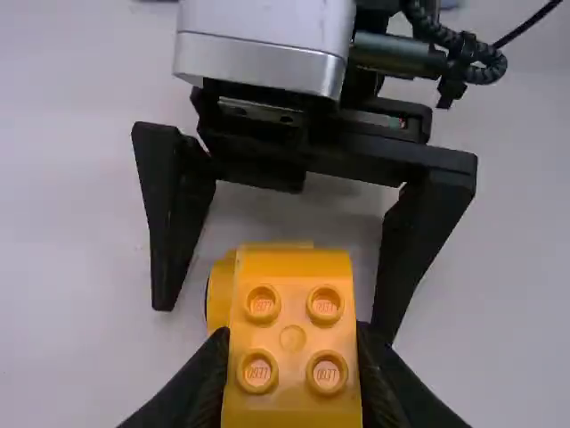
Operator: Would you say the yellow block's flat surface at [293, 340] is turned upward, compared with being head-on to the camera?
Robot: Yes
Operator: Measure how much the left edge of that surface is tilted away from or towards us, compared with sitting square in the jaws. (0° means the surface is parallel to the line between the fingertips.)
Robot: Away from us by 1 deg
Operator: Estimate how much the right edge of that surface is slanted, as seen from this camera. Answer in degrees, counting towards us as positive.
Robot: 1
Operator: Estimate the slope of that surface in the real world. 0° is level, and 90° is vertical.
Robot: 7 deg
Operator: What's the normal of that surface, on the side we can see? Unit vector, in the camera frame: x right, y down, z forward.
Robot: x=-0.04, y=-0.50, z=-0.87
